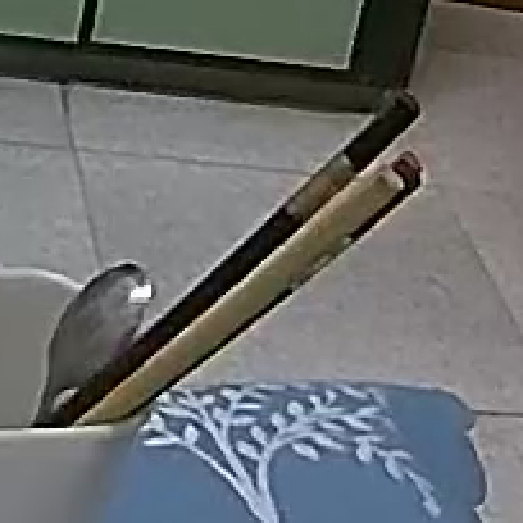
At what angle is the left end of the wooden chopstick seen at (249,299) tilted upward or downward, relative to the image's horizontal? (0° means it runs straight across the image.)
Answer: Down by 39°.
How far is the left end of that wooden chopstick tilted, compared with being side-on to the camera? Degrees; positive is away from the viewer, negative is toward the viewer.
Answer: 29
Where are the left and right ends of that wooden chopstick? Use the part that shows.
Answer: (77,436) and (416,157)
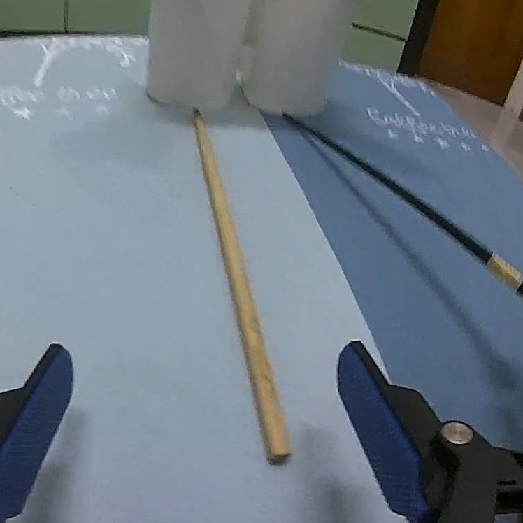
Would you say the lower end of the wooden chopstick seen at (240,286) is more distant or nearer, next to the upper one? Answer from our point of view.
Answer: Nearer.
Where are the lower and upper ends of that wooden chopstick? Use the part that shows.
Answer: (281,462) and (195,110)
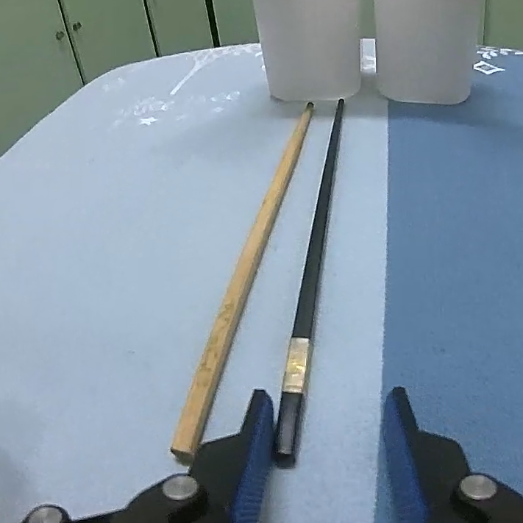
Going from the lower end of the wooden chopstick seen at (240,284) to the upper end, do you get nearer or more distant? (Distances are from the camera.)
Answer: More distant.
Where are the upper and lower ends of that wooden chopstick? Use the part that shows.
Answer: (310,110) and (180,462)
